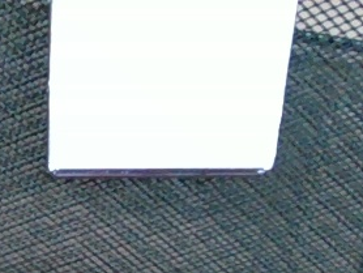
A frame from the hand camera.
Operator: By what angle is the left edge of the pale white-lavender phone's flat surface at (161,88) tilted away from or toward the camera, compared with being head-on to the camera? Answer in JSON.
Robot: {"direction": "toward", "degrees": 15}
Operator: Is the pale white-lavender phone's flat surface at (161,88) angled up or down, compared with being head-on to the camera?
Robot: up
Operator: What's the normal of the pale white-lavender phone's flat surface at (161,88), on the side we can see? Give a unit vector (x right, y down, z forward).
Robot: [0.29, -0.08, -0.95]
